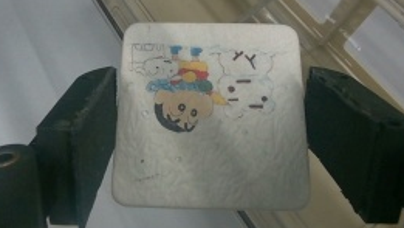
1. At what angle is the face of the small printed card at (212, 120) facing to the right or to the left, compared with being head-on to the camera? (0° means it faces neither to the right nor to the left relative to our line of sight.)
4 degrees right
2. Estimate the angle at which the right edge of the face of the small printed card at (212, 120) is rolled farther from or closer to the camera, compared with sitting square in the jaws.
1 degree closer
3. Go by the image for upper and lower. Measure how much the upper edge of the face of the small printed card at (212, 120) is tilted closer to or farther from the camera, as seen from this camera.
10 degrees farther
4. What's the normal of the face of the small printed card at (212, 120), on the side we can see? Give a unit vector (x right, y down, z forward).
(0.04, -0.19, -0.98)
